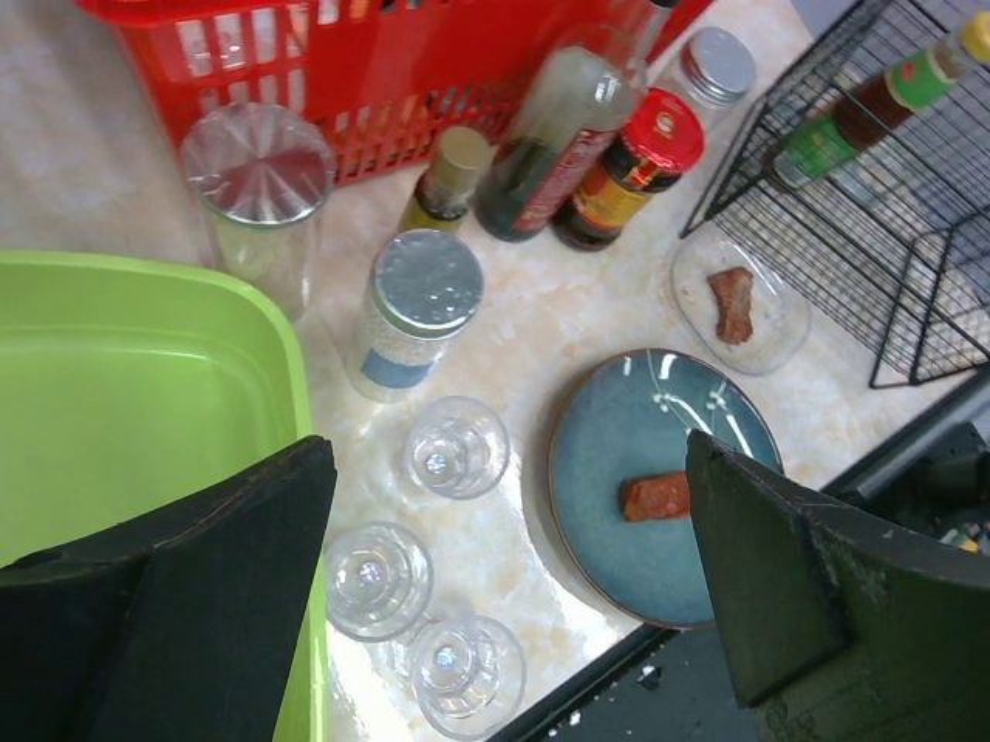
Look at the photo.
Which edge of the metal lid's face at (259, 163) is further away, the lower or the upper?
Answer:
The upper edge
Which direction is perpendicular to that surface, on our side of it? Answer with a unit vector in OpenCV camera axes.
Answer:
x=0.32, y=-0.23, z=-0.92
